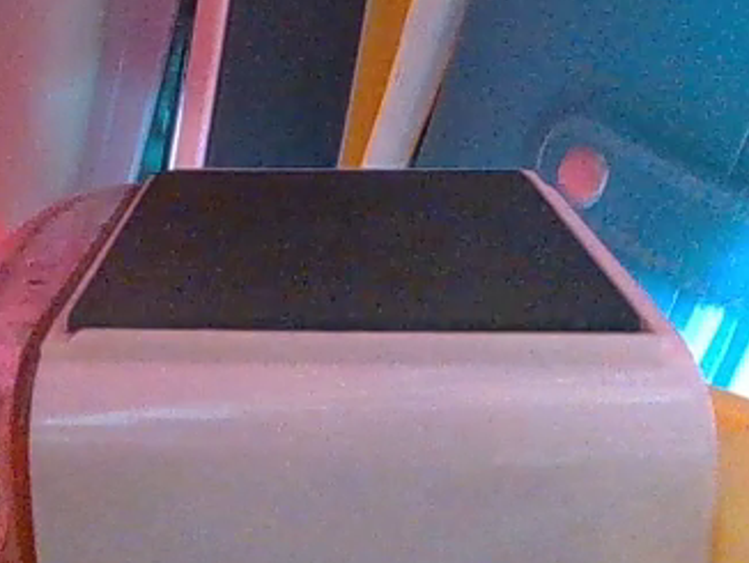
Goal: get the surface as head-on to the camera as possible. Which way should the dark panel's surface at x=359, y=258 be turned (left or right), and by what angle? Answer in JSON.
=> {"turn": "left", "degrees": 3}
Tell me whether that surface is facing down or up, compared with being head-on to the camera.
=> Up
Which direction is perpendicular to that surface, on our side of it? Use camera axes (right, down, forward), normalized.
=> (0.03, -0.90, -0.44)
